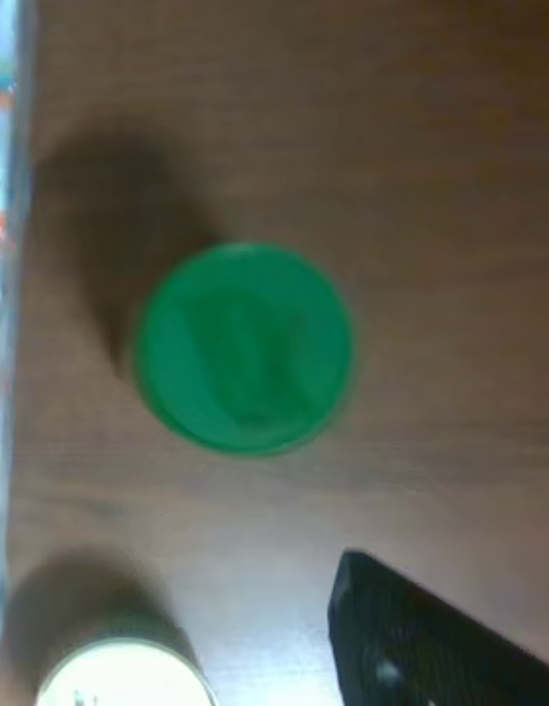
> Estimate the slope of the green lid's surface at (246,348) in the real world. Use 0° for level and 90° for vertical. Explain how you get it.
Normal (right, down, forward): x=0.29, y=0.07, z=-0.95
Up: x=0.30, y=0.01, z=-0.95
Result: 3 degrees
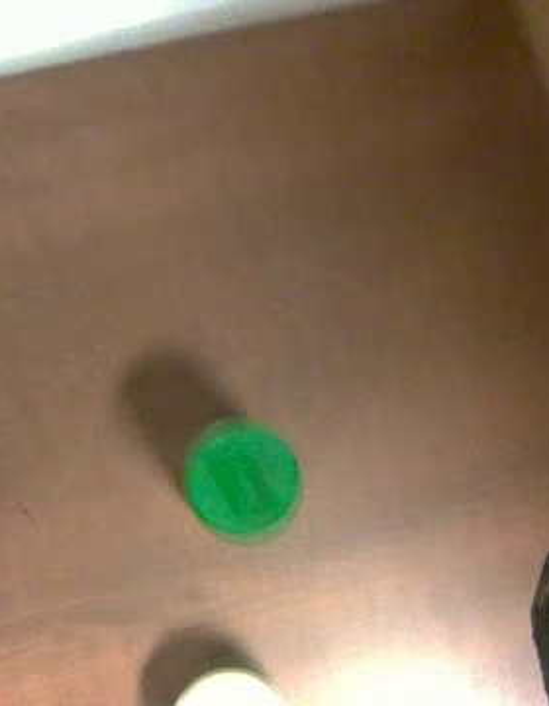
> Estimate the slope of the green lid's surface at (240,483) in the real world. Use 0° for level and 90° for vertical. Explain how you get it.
Normal (right, down, forward): x=0.16, y=-0.14, z=-0.98
Up: x=0.15, y=-0.20, z=-0.97
Result: 3 degrees
